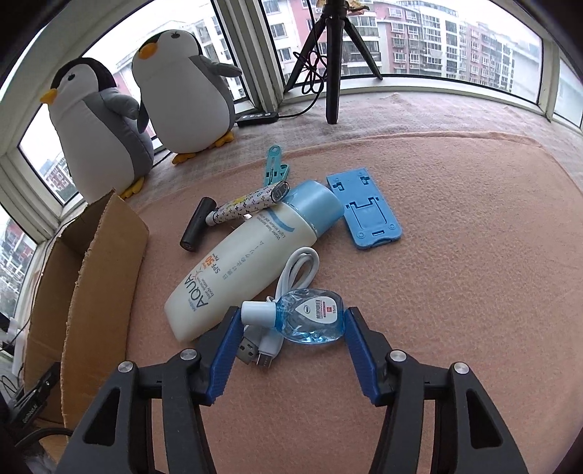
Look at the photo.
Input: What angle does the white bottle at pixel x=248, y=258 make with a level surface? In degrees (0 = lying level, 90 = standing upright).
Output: 4 deg
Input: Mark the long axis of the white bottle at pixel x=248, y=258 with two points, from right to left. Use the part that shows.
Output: x=329, y=188 and x=169, y=331
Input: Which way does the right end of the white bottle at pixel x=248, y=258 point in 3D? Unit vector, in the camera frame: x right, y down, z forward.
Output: x=0.74, y=-0.65, z=0.20
